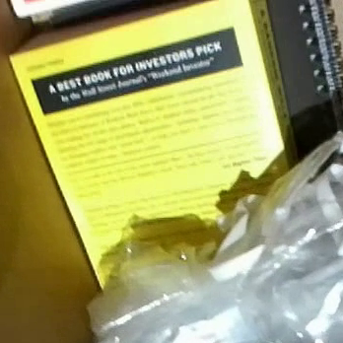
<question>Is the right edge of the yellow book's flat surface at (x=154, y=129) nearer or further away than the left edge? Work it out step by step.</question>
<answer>Normal (right, down, forward): x=-0.23, y=0.36, z=-0.91
Result: Nearer.</answer>
